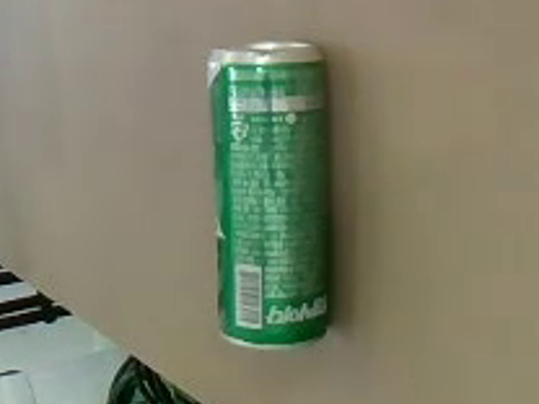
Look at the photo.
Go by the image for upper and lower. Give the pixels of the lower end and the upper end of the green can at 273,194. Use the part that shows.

280,345 and 261,42

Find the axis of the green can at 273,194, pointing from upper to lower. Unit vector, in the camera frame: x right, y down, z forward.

x=0.05, y=0.98, z=0.20

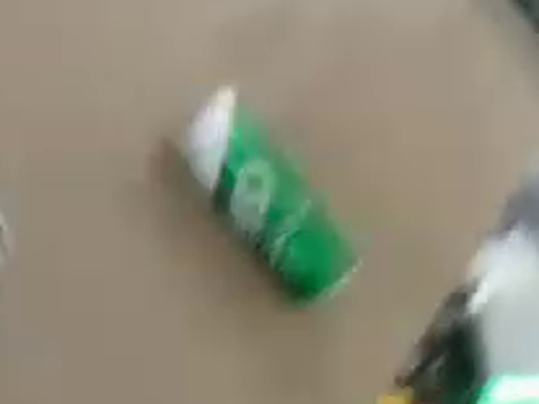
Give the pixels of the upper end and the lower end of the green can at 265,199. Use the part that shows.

192,109 and 334,291

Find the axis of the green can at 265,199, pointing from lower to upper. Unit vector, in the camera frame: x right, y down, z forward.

x=-0.60, y=-0.79, z=-0.11

